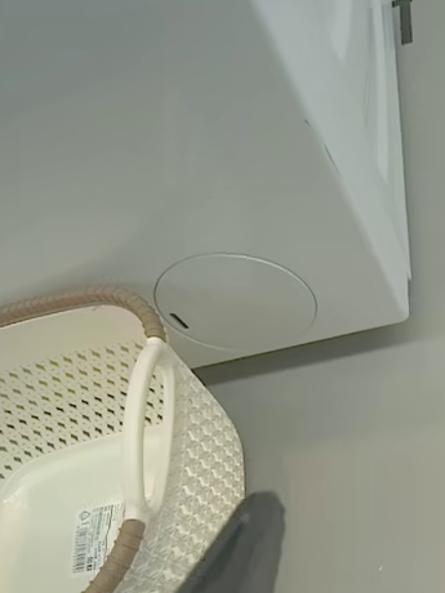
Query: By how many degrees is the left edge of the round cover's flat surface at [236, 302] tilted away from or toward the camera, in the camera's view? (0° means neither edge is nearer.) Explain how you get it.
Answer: Normal (right, down, forward): x=-0.07, y=0.78, z=-0.62
Result: 5° away.
